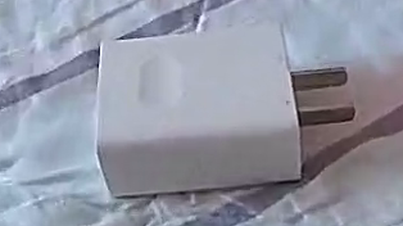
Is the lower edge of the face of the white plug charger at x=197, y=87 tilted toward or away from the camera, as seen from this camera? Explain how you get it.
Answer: Normal (right, down, forward): (-0.11, -0.64, -0.76)
Result: toward
